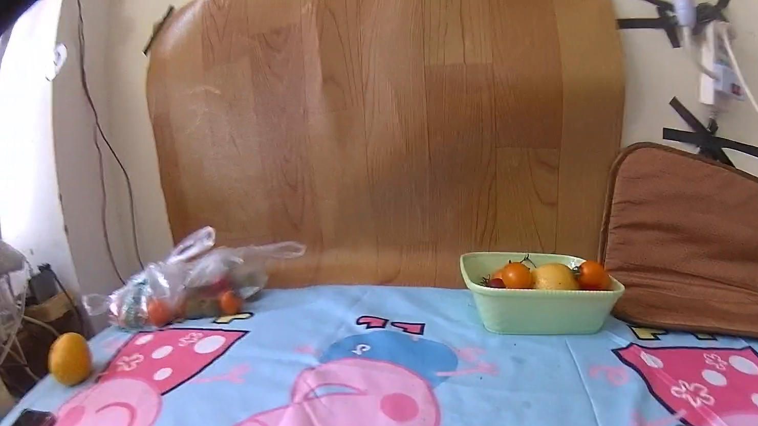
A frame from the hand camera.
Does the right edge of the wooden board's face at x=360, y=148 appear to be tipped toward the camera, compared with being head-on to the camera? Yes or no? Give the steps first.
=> Normal (right, down, forward): (-0.25, 0.23, -0.94)
Result: Yes
